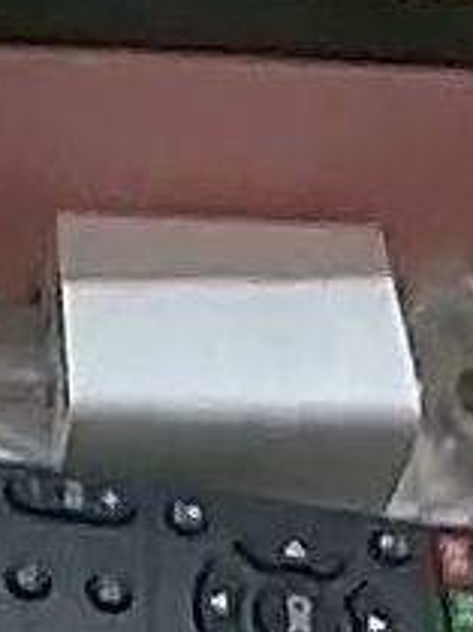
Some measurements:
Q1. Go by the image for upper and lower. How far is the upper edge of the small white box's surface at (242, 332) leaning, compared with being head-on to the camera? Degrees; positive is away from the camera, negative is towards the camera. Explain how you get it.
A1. Normal (right, down, forward): [0.18, -0.65, -0.74]
Result: 41

